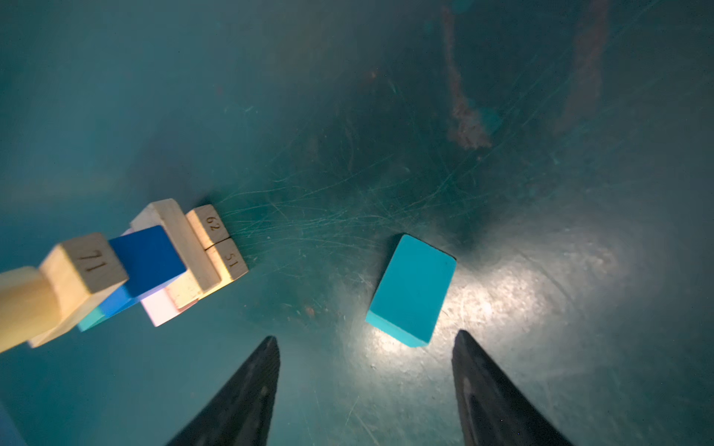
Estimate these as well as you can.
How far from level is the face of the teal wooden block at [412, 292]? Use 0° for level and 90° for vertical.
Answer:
45 degrees
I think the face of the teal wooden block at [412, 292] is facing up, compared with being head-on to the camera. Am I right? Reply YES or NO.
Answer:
YES
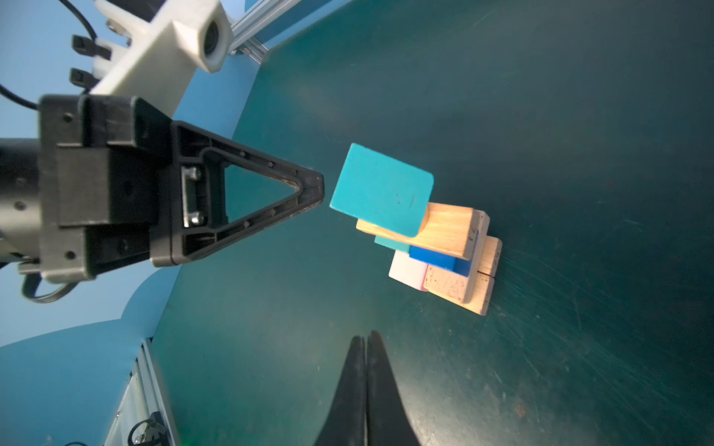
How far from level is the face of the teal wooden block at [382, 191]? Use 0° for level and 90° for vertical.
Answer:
45 degrees
